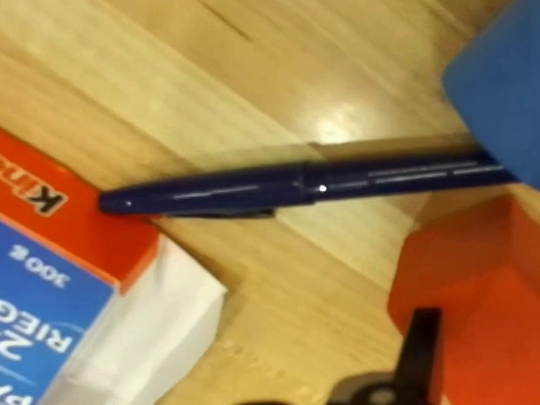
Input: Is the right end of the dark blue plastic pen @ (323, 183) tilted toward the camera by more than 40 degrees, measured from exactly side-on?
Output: no
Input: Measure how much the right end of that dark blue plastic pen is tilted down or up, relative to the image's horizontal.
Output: up by 6 degrees
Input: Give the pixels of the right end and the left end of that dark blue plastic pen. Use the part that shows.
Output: (514, 163) and (100, 206)
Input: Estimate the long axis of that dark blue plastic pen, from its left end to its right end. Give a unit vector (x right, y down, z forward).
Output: x=0.92, y=-0.11, z=-0.38
